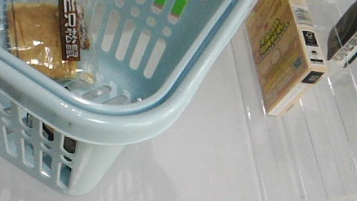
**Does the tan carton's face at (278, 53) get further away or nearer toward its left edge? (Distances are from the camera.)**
Further away.

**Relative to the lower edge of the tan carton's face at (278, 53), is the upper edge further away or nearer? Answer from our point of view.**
Further away.

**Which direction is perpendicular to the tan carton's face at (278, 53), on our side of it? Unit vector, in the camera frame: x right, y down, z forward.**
(-0.93, -0.12, -0.36)

